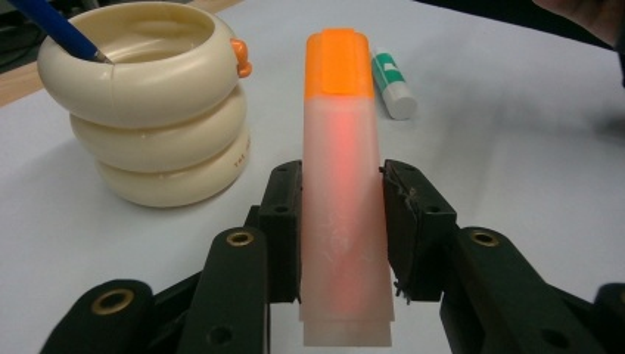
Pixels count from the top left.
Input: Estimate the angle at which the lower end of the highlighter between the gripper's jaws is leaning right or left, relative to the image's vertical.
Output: 1 degree right
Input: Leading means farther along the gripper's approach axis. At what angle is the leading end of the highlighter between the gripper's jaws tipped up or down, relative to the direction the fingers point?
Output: 54 degrees up
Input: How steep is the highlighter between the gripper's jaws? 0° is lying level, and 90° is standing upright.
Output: 24 degrees
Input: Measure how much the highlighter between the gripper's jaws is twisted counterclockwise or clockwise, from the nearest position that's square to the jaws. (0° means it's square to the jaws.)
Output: 0 degrees
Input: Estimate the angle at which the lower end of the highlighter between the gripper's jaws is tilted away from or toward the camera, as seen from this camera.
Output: 22 degrees toward the camera
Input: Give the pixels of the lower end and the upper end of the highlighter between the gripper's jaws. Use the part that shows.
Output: (x=345, y=346) and (x=337, y=28)
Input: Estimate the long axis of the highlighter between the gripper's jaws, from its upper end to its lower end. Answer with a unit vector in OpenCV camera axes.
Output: x=-0.01, y=0.95, z=-0.32
